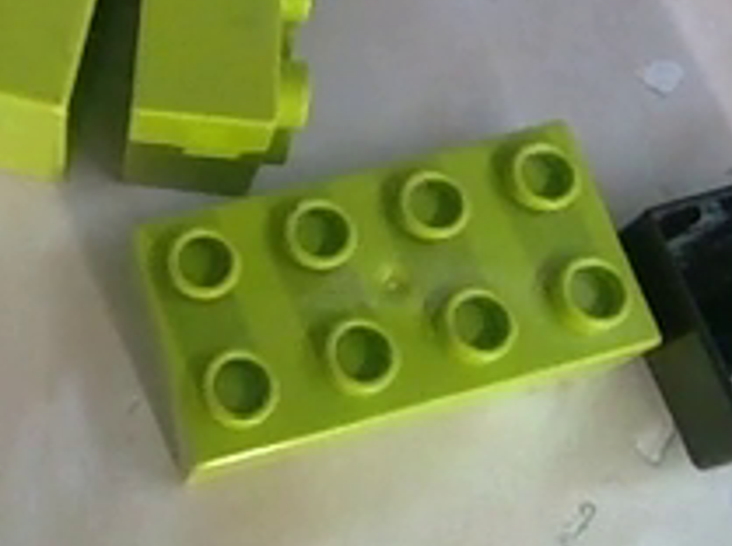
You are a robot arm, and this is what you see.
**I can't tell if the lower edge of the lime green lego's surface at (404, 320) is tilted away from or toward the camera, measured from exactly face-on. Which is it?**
toward the camera

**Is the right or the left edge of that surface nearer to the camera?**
the left edge

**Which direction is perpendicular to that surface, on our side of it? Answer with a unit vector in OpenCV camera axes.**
x=0.20, y=-0.28, z=-0.94

